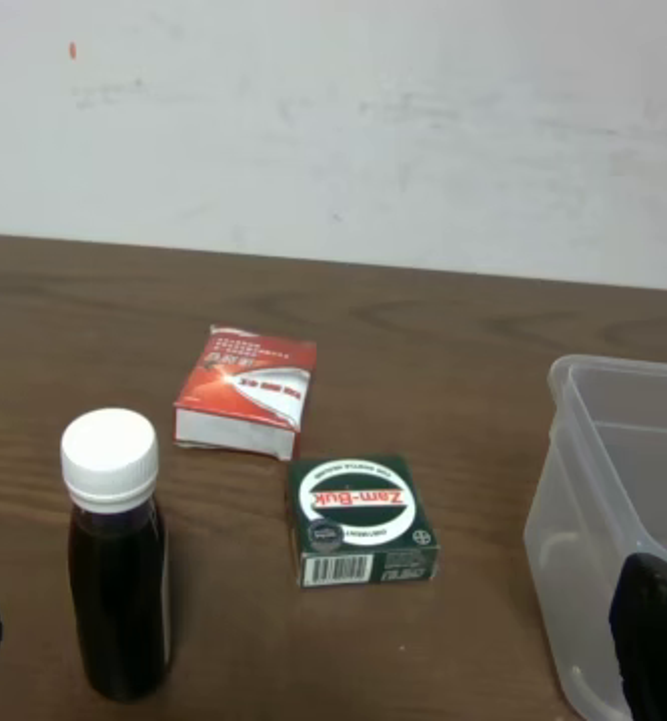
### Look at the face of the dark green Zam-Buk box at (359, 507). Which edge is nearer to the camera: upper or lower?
lower

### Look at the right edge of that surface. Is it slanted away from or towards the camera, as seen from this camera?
away

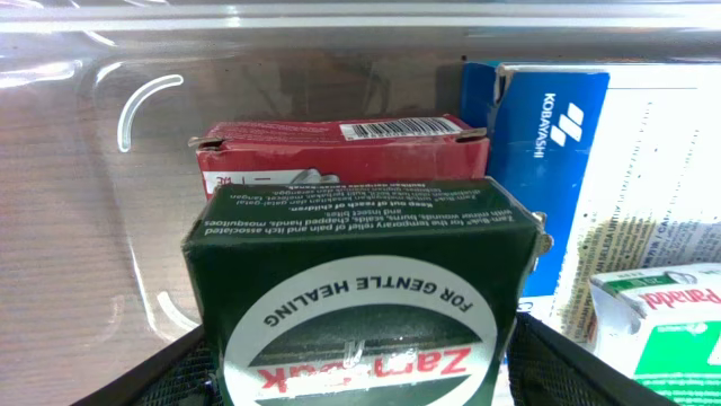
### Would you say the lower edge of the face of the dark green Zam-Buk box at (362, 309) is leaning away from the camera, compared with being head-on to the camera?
yes

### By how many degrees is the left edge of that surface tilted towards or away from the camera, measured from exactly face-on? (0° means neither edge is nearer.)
towards by 8°

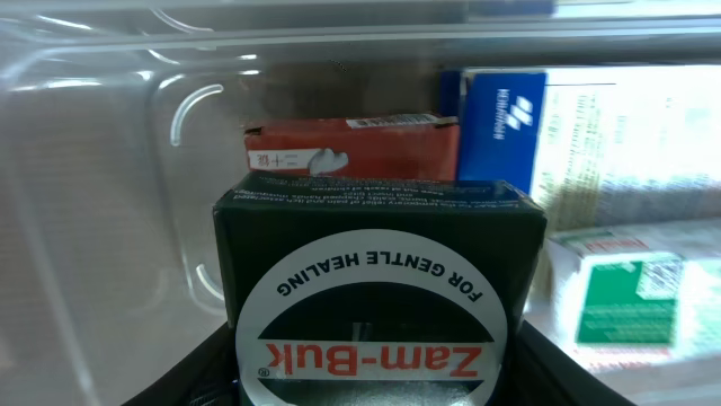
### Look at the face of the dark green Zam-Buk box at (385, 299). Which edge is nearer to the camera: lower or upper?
upper

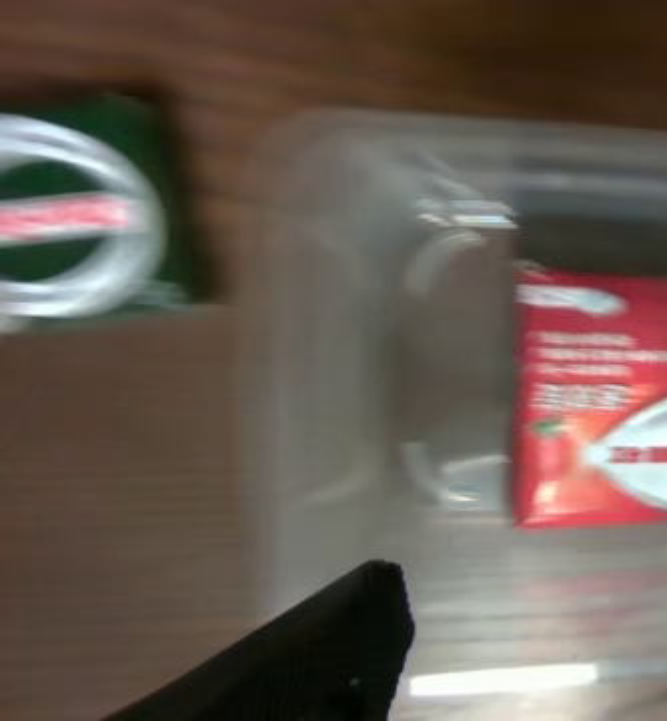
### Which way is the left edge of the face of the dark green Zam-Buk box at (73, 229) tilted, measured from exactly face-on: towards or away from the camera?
away

